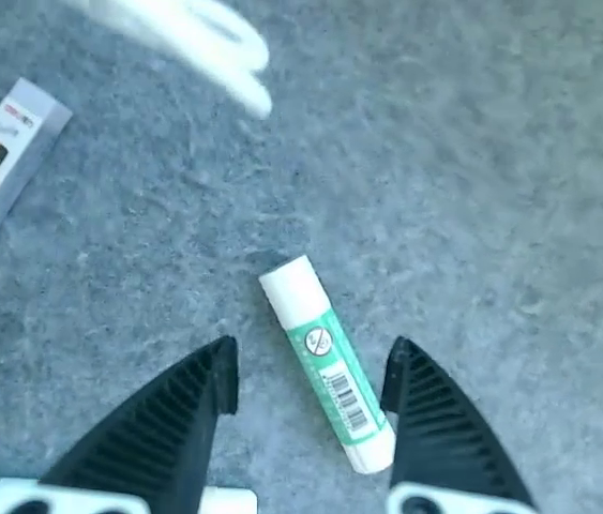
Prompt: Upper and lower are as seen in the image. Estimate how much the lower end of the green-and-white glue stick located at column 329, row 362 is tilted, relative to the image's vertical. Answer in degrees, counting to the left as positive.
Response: -25

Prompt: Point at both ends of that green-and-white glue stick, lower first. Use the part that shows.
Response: column 380, row 471 and column 283, row 264

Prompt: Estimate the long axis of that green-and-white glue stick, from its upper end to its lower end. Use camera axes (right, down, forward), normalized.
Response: [0.42, 0.91, 0.03]

